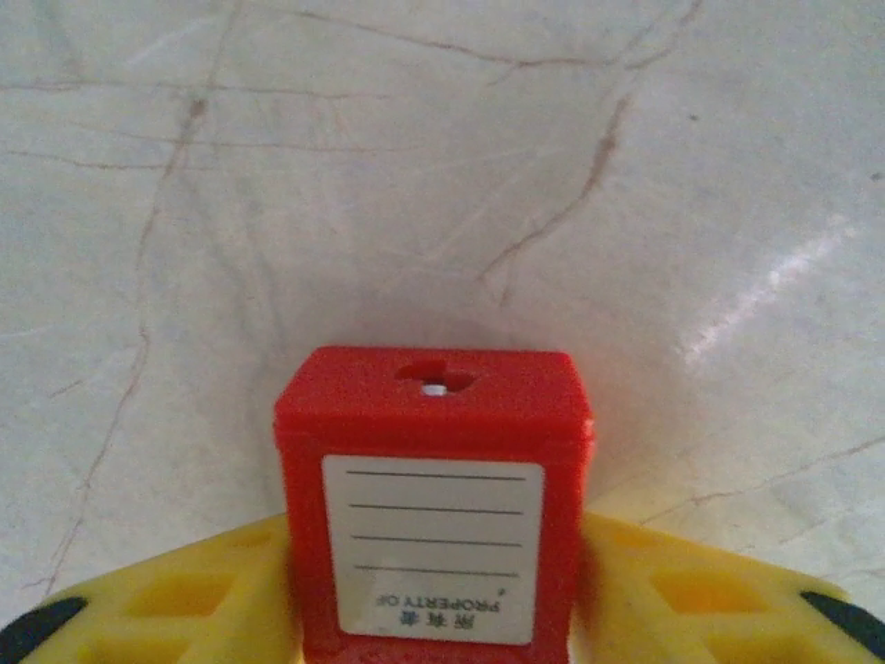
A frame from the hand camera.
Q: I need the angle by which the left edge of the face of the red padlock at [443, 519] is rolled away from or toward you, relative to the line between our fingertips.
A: 4 degrees away from me
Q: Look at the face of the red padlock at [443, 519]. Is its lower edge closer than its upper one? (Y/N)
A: N
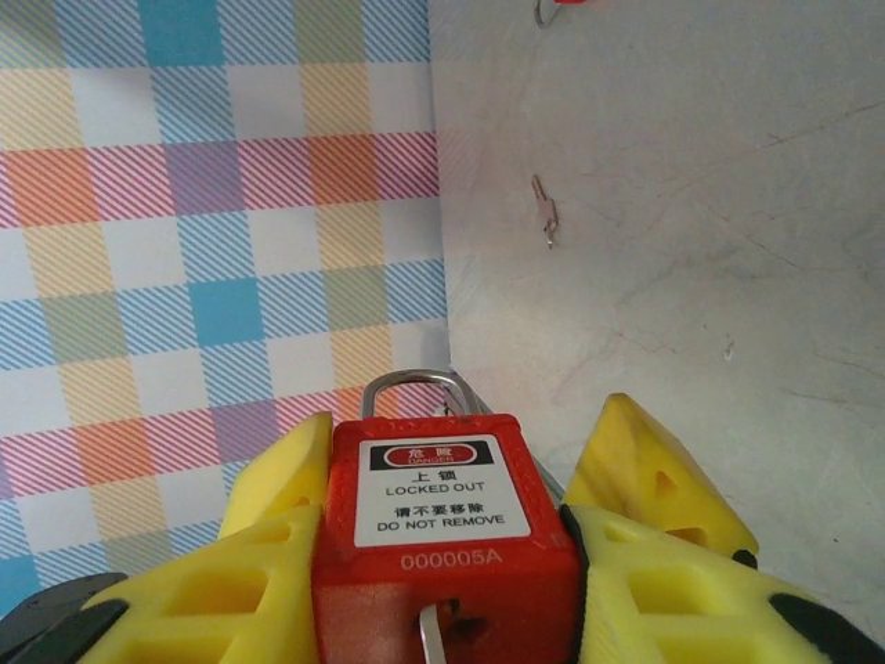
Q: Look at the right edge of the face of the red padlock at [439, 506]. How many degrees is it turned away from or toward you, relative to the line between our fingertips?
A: 0 degrees
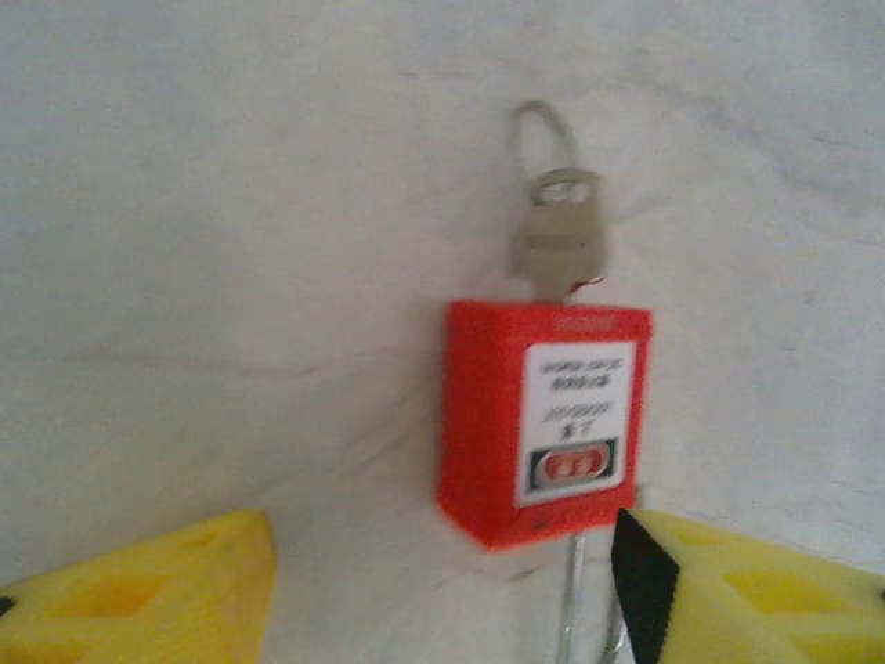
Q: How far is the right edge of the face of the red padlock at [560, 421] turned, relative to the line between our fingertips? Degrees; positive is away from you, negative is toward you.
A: 29
